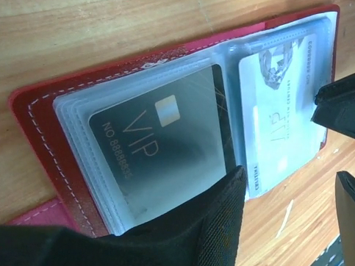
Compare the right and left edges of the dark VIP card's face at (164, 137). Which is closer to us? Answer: the left edge
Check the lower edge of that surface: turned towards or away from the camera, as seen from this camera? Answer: away from the camera
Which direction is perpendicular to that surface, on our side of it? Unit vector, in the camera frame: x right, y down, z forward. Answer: x=0.52, y=0.38, z=-0.77
